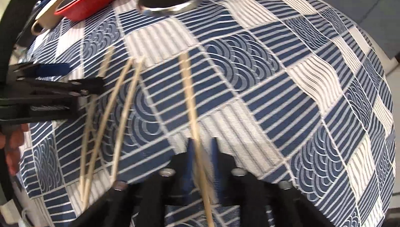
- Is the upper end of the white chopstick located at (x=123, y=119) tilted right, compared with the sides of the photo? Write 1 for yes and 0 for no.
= 1
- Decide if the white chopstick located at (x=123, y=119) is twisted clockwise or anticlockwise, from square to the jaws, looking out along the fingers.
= clockwise
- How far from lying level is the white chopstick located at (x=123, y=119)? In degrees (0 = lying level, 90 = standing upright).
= 0°
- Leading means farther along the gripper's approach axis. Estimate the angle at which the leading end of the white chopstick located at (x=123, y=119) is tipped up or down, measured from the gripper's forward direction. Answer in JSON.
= {"direction": "up", "degrees": 54}
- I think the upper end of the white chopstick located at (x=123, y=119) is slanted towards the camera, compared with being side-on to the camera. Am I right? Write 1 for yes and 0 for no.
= 0
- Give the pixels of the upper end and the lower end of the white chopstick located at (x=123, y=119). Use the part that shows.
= (x=143, y=56) and (x=112, y=184)
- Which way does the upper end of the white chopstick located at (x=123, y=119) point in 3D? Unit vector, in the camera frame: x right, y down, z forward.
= (0.11, -0.95, 0.30)
